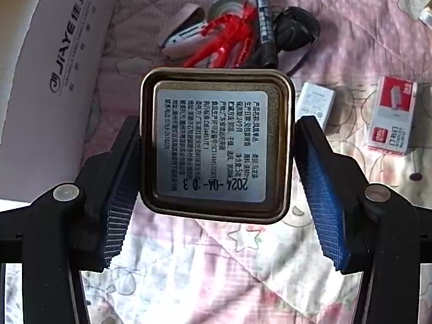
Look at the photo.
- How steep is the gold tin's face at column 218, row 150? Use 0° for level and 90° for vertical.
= 18°.
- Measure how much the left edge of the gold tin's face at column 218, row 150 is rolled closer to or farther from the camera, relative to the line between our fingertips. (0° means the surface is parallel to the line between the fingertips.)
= 7° farther from the camera.
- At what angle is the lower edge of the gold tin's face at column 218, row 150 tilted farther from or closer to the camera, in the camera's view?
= 9° farther from the camera.
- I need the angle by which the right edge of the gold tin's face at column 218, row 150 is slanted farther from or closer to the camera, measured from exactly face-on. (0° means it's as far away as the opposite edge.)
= 7° closer to the camera.
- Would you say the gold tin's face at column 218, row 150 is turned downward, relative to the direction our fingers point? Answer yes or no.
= No.
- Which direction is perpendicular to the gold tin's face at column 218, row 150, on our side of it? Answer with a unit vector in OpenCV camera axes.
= (-0.13, 0.18, -0.98)
